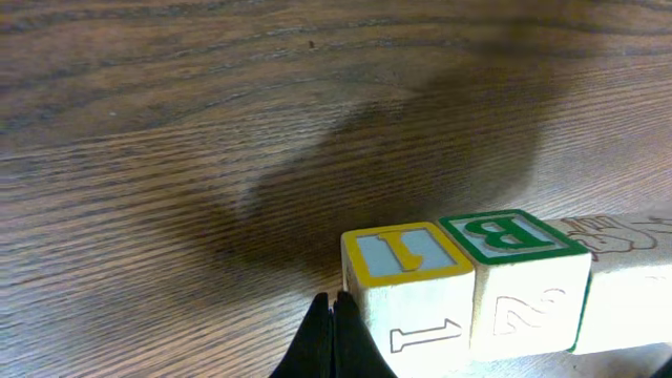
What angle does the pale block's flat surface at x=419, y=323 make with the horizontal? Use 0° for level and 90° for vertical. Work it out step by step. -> Normal (right, down, forward): x=0.15, y=0.29, z=-0.95
Up: x=0.47, y=0.26, z=-0.84
Result: 20 degrees.
